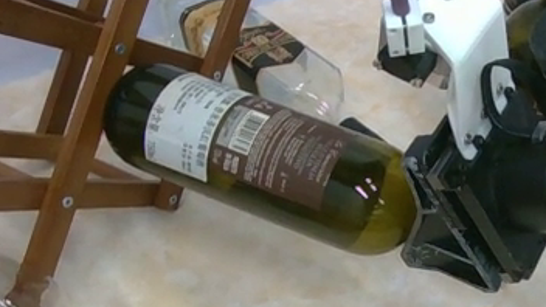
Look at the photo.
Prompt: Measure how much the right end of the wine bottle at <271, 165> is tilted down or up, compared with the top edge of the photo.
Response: 23 degrees down

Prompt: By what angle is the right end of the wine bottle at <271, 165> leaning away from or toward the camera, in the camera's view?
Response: 31 degrees toward

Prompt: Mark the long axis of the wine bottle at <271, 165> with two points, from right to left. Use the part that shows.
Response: <412, 225> and <110, 96>

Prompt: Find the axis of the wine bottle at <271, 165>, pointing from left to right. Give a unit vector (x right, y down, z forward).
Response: x=0.80, y=0.34, z=-0.50

